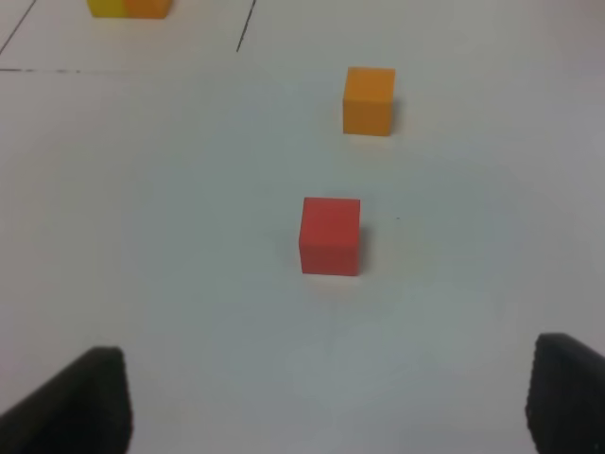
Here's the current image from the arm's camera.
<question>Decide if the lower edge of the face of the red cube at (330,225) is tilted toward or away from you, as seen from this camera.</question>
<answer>toward me</answer>
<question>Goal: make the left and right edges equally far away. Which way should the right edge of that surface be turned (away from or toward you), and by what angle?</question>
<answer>turn it 1° away from me</answer>
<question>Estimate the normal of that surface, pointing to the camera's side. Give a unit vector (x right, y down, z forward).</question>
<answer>[-0.06, -0.56, -0.83]</answer>
